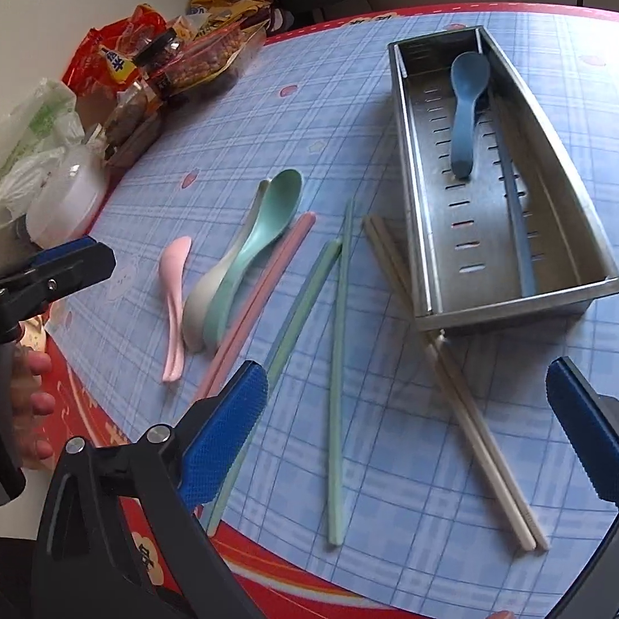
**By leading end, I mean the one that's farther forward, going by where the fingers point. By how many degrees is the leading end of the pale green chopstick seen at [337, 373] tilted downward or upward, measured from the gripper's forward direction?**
Up by 45°.

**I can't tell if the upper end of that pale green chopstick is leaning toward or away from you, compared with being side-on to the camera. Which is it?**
Away.

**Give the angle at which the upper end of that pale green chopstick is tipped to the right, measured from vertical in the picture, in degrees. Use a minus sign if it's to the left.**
3

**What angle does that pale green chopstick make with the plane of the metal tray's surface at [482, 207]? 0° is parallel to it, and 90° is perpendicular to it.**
0°.

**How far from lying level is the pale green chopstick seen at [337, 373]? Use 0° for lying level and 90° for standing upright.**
0°.

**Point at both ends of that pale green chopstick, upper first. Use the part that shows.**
[350, 198] and [335, 546]

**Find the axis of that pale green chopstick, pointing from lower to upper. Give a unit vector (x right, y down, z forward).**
[0.11, -0.93, 0.36]

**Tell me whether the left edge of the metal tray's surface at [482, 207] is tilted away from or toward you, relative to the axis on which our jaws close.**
Away.

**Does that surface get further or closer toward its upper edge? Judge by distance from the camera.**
Further.

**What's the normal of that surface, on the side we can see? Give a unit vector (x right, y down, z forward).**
[-0.46, -0.37, -0.81]

